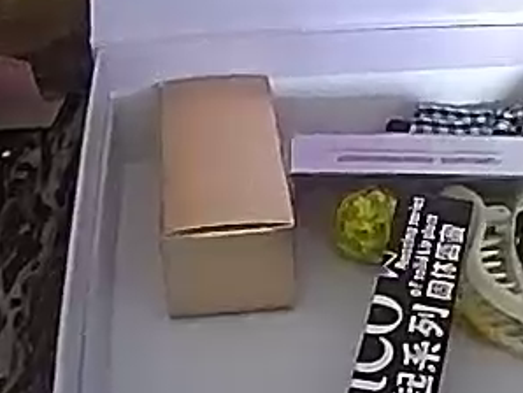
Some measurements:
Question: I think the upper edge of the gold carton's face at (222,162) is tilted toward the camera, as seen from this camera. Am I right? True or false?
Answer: False

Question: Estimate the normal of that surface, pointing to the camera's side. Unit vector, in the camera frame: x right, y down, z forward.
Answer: (-0.02, -0.81, -0.58)

